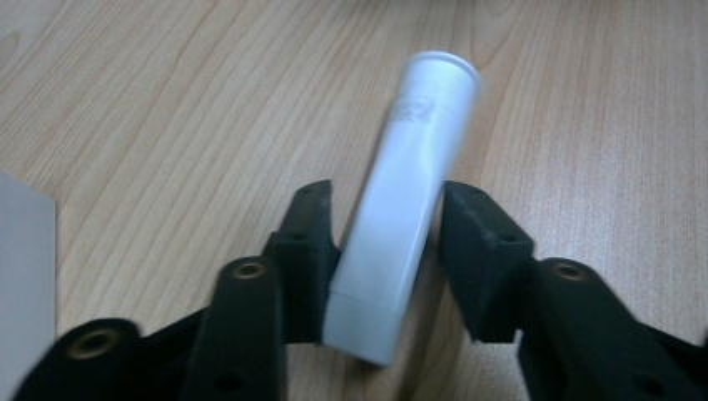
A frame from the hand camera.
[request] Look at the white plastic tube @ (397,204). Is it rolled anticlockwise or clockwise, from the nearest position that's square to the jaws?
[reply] clockwise
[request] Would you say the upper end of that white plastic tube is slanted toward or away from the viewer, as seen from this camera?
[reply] away
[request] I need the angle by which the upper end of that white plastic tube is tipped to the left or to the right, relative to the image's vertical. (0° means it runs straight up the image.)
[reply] right by 18 degrees
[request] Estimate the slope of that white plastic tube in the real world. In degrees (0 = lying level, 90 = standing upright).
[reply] 8 degrees
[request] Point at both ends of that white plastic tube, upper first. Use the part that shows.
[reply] (446,52) and (347,353)
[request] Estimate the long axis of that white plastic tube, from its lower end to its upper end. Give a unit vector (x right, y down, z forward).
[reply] x=0.33, y=-0.92, z=0.23
